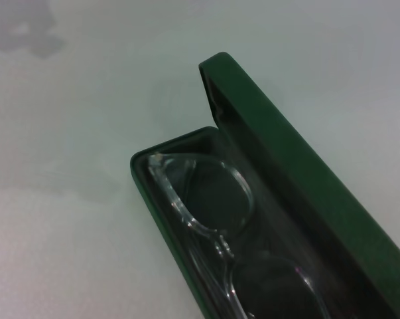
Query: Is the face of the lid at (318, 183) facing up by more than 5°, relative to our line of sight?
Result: Yep
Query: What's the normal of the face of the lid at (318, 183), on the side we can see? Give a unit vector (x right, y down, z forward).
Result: x=-0.24, y=-0.37, z=-0.90
